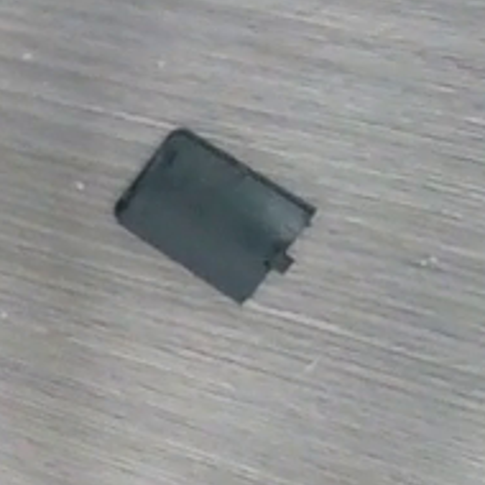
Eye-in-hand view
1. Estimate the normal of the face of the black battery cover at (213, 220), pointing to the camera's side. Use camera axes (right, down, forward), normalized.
(0.00, -0.21, -0.98)
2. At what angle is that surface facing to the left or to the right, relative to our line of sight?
2° left.
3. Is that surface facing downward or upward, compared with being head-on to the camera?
Up.
